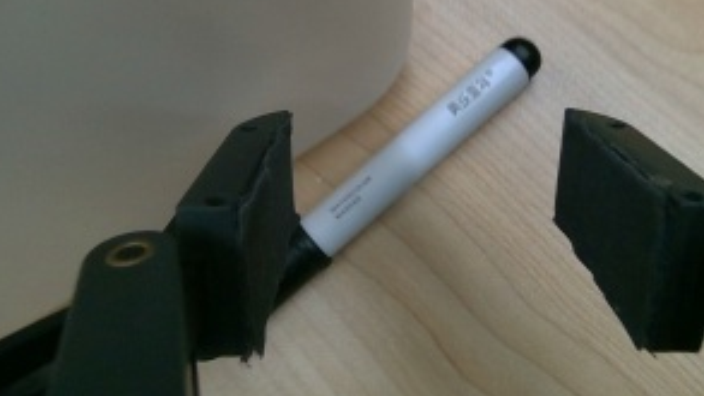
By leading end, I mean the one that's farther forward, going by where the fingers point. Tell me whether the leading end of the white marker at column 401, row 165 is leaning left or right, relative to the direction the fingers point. Right.
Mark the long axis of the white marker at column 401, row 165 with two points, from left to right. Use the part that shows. column 264, row 286 and column 535, row 47
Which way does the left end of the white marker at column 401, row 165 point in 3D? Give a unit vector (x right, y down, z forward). [-0.76, 0.66, -0.01]
